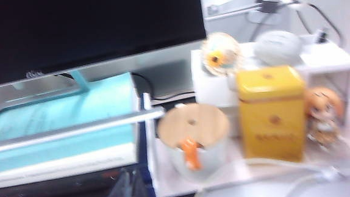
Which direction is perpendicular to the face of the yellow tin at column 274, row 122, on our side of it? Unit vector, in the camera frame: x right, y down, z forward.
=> (-0.09, 0.54, -0.84)
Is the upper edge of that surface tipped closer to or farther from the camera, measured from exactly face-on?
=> closer to the camera
